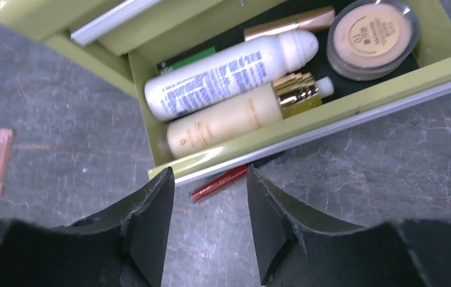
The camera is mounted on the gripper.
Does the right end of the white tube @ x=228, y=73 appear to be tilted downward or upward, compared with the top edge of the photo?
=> up
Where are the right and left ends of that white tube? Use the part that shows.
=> x=317, y=39 and x=147, y=105
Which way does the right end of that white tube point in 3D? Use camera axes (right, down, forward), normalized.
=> x=0.93, y=-0.30, z=-0.20
